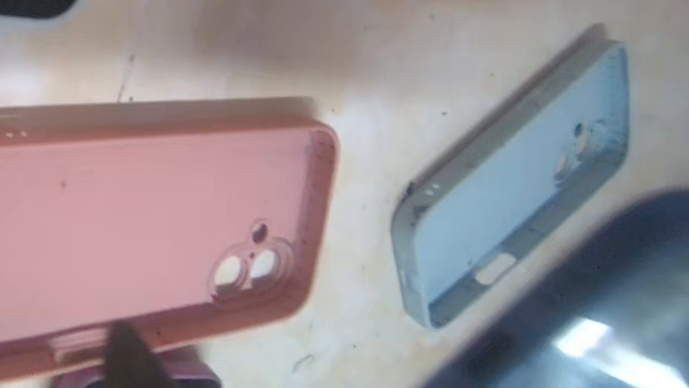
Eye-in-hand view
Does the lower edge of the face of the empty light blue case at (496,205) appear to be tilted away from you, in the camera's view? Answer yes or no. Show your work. Normal (right, down, forward): [0.77, 0.38, -0.51]
Result: yes
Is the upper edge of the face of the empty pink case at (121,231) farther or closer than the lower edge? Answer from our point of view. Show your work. Normal (right, down, forward): [0.78, 0.39, -0.50]
Result: closer
